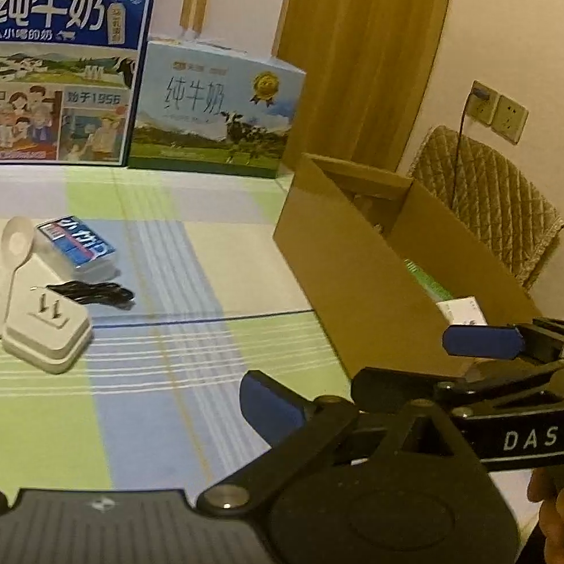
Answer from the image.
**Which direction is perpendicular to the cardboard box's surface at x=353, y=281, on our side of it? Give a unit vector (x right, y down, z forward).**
(-0.87, -0.02, -0.49)

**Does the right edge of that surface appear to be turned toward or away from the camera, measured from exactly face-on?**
toward the camera

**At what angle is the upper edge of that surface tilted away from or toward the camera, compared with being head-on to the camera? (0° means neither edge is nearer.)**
2 degrees away from the camera

